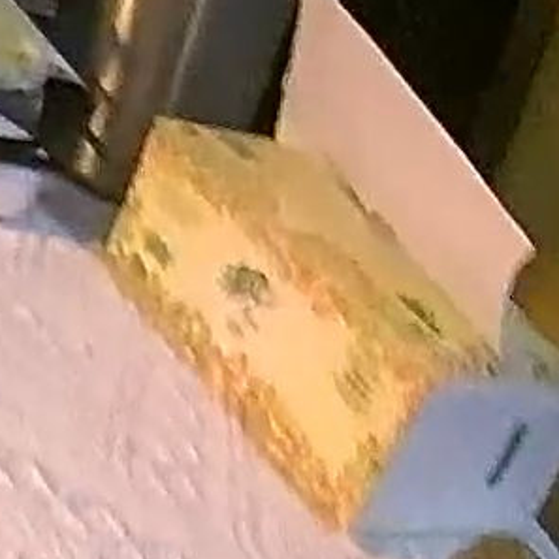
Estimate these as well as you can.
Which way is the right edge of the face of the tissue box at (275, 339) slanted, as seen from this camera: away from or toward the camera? Toward the camera.
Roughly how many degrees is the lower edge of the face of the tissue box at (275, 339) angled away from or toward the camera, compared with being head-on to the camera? 7° toward the camera.
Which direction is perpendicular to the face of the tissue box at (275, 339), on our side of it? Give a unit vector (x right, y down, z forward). [-0.65, -0.12, -0.75]
